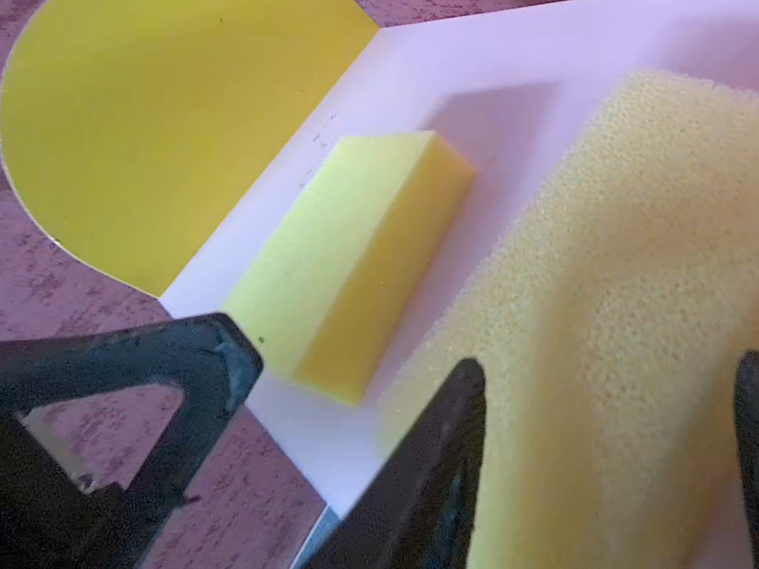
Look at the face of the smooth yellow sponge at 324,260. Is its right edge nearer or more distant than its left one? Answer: Nearer
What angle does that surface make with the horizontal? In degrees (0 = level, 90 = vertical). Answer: 1°
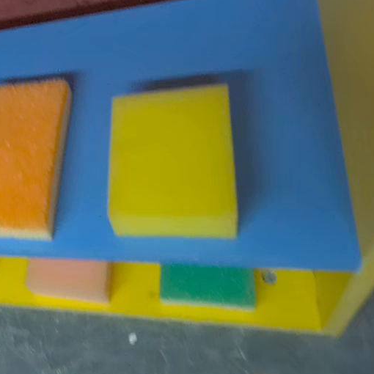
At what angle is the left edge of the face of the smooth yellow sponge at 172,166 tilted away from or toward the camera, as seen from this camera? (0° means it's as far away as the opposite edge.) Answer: 5° away
